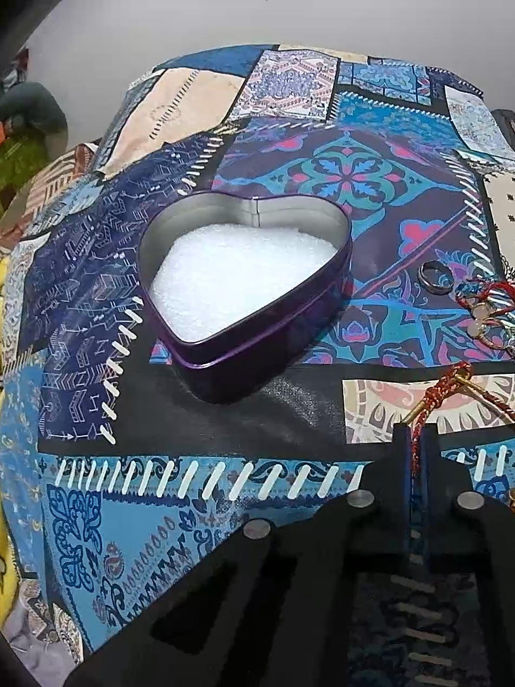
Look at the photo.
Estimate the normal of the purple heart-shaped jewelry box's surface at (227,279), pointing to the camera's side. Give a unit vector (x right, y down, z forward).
x=-0.09, y=-0.69, z=-0.71

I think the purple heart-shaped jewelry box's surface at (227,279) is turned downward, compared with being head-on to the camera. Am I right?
No.

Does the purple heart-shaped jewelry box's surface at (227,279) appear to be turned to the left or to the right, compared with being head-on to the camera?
To the left.

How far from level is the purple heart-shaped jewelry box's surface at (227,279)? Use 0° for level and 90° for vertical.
5°.

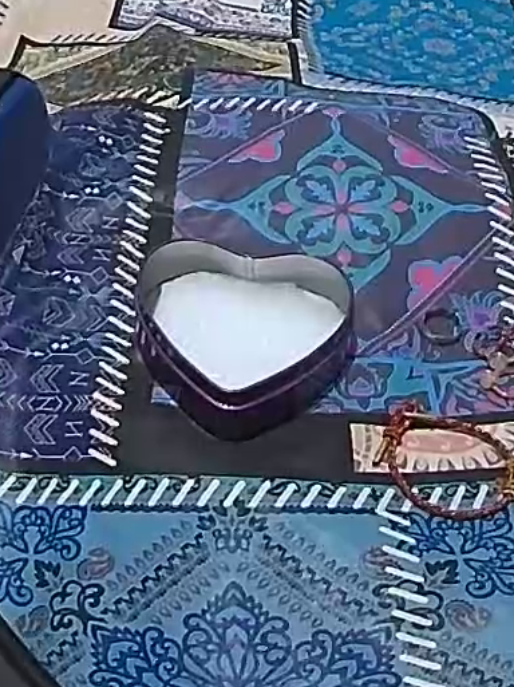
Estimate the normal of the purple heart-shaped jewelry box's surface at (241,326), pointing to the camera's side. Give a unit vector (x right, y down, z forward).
x=0.10, y=-0.73, z=-0.68

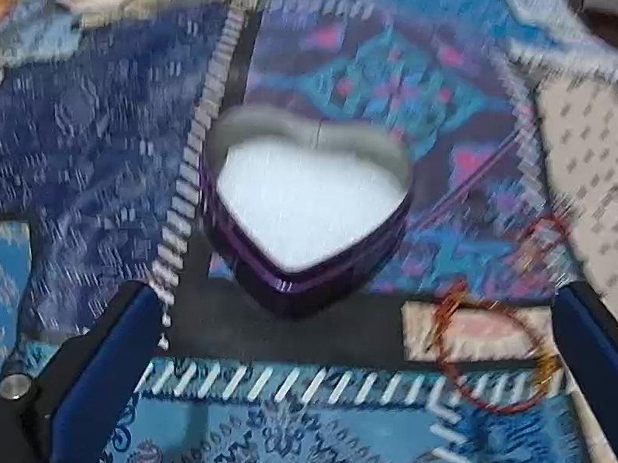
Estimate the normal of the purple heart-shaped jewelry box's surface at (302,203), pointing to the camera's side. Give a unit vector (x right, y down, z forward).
x=0.17, y=-0.69, z=-0.70

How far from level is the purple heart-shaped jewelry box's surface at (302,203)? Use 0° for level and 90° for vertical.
10°.

